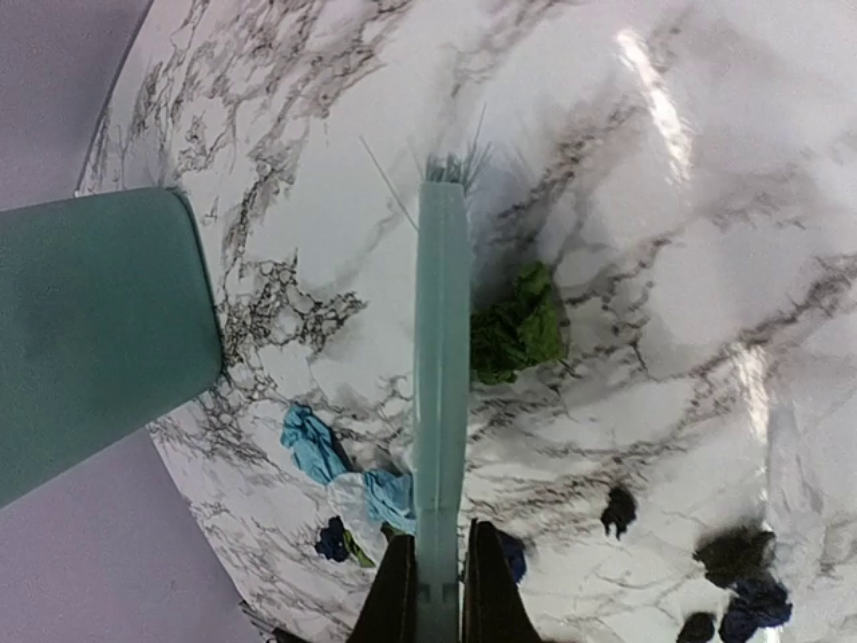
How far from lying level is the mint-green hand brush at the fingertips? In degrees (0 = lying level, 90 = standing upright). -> 32 degrees.
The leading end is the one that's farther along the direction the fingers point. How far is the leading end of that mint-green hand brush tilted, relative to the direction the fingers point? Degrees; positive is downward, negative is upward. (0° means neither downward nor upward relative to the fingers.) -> -47
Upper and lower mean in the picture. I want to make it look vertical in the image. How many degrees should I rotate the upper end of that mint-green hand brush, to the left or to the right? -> Turn it to the left by 1 degree.
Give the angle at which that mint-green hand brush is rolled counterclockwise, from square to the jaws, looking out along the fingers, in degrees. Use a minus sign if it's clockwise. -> -3
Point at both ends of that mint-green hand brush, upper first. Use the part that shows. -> (444, 176) and (432, 642)
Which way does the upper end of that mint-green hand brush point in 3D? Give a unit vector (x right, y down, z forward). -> x=0.03, y=-0.96, z=0.28
